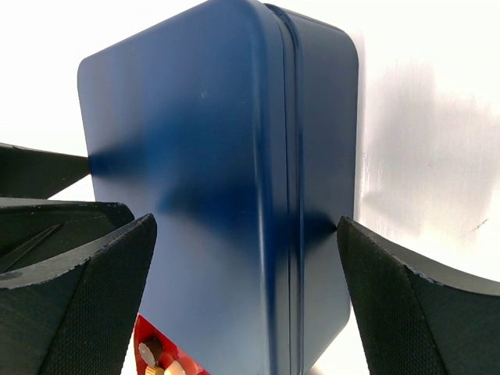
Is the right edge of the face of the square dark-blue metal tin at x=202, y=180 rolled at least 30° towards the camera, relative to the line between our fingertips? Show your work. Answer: Normal (right, down, forward): x=-0.68, y=0.19, z=-0.71
Line between the fingertips: x=1.00, y=0.01, z=0.00
Result: Yes
